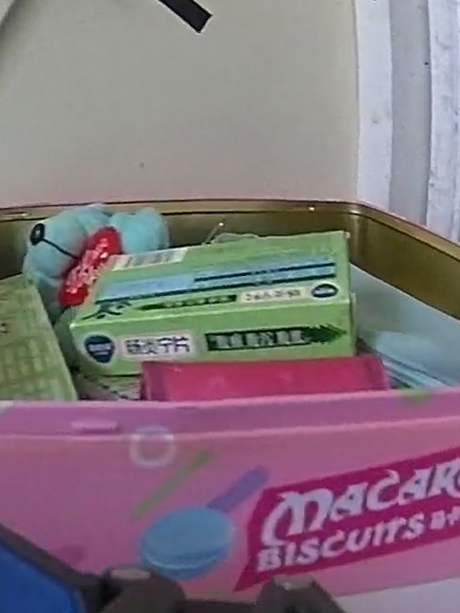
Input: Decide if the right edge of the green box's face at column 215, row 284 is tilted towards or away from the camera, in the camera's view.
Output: towards the camera
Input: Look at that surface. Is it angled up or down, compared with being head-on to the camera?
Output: up
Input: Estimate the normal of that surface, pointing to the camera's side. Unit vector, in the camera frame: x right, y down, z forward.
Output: [-0.17, -0.89, -0.43]
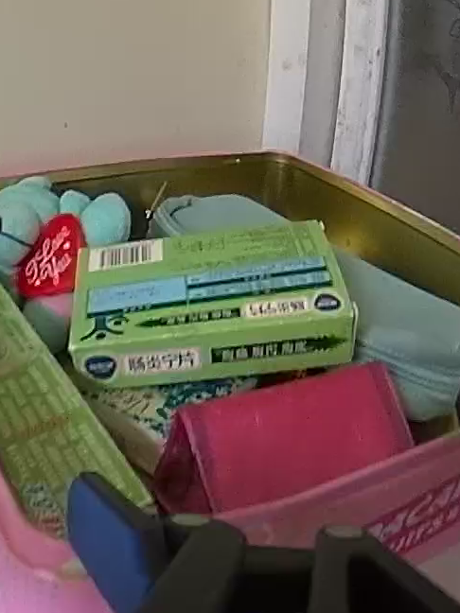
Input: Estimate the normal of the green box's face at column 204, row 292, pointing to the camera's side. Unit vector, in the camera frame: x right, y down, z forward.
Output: [-0.08, -0.78, -0.62]
